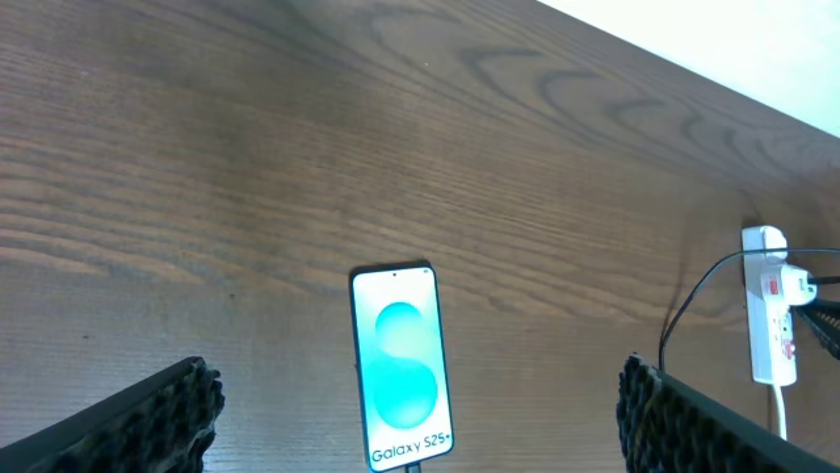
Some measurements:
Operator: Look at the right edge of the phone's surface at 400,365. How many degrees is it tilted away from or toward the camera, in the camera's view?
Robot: 20 degrees away from the camera
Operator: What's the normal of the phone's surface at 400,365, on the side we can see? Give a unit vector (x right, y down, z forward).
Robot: x=0.38, y=-0.13, z=-0.92
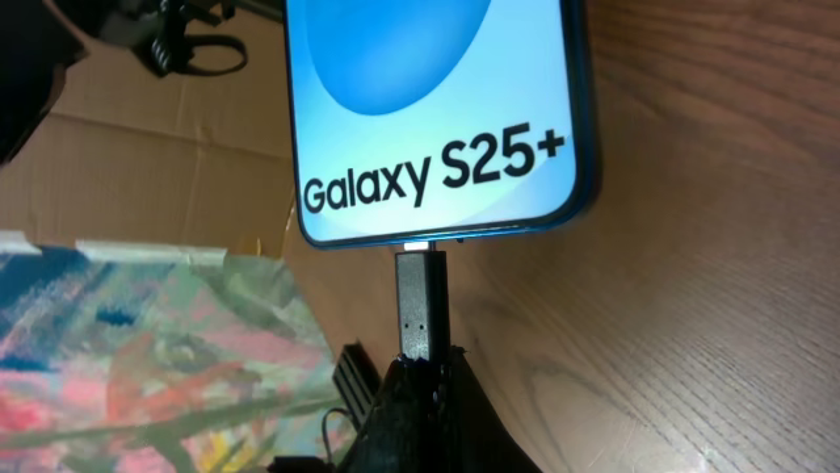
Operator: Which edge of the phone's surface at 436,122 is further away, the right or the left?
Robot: the left edge
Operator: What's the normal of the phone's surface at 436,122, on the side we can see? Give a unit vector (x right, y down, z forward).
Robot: x=-0.51, y=0.04, z=-0.86
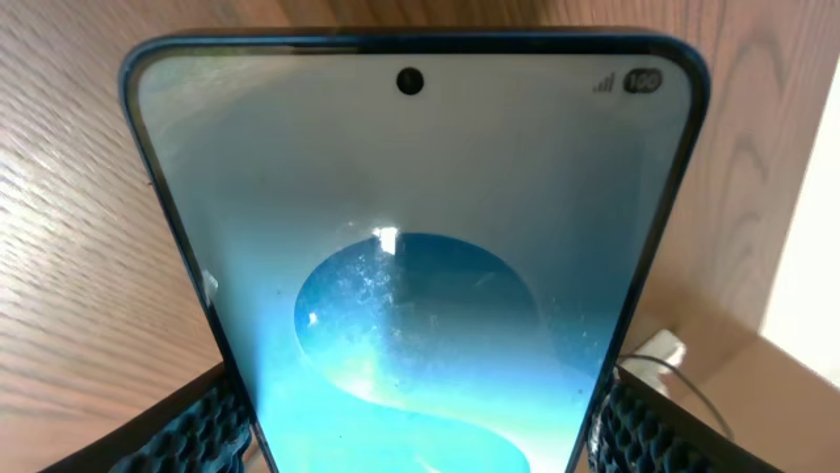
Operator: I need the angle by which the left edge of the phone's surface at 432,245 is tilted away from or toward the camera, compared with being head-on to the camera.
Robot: 2 degrees away from the camera
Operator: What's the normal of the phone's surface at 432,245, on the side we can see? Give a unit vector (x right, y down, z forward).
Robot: x=-0.06, y=0.50, z=-0.86
